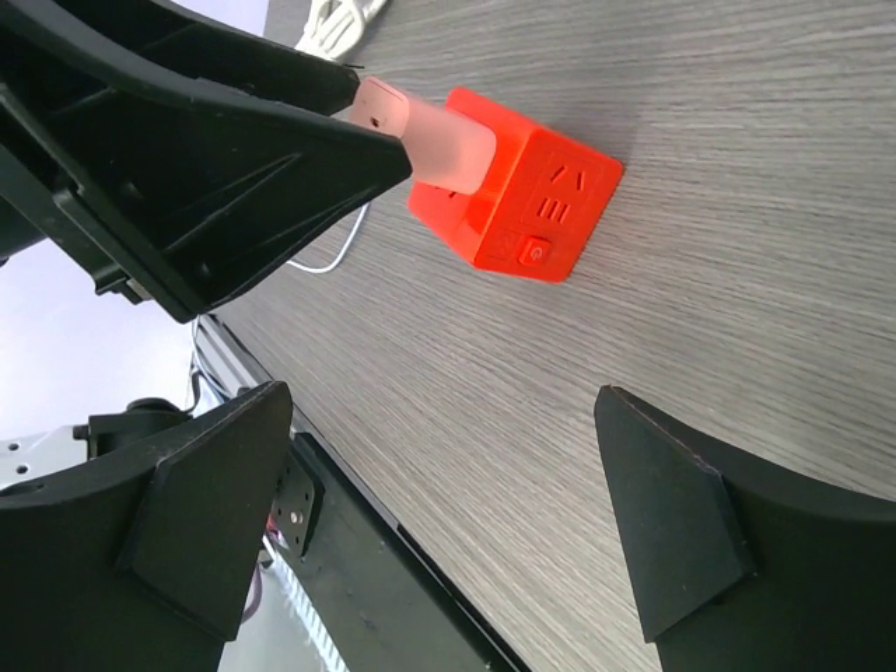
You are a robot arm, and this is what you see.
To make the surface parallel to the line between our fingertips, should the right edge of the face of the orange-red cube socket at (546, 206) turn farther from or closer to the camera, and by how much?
turn it closer to the camera by 26°
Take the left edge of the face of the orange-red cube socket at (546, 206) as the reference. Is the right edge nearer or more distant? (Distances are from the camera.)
more distant
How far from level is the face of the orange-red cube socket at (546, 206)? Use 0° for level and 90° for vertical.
86°
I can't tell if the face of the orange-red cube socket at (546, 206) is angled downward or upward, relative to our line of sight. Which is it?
down
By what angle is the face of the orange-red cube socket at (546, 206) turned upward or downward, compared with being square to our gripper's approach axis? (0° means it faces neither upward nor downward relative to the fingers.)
up by 11°
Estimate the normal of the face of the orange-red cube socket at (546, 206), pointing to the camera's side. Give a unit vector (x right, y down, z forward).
[0.44, 0.57, -0.70]
